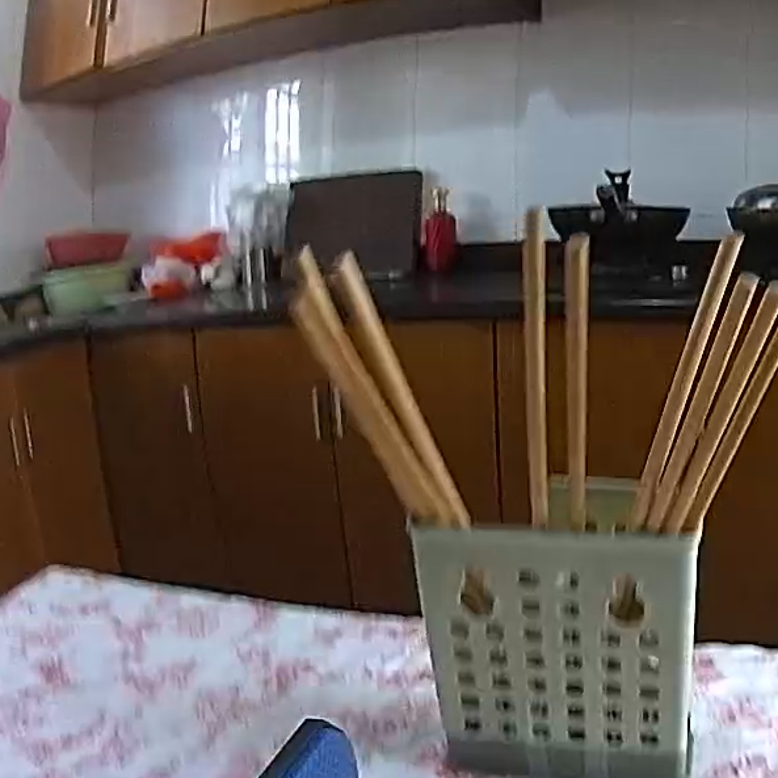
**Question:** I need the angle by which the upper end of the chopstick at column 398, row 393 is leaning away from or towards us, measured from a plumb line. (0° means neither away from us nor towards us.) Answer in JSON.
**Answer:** {"direction": "towards", "degrees": 12}

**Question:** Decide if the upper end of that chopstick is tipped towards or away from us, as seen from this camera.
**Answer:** towards

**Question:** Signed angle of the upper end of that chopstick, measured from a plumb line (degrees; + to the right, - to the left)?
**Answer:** -21

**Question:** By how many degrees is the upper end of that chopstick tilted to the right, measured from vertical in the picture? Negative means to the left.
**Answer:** -25

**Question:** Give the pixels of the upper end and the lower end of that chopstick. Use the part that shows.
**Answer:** column 337, row 254 and column 464, row 529

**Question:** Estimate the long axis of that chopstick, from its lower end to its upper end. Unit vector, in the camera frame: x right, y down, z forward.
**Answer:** x=-0.41, y=-0.84, z=-0.36

